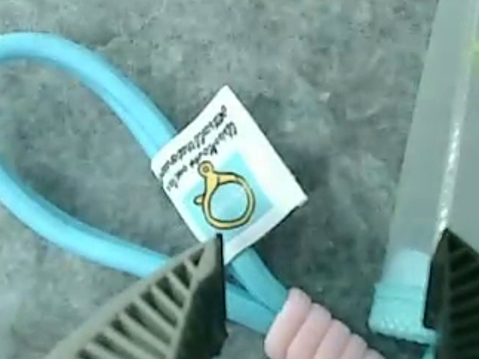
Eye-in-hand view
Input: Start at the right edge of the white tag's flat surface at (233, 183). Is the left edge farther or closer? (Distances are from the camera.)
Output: farther
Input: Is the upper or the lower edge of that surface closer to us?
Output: lower
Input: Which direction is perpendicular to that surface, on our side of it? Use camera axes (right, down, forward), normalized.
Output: x=-0.29, y=-0.17, z=-0.94
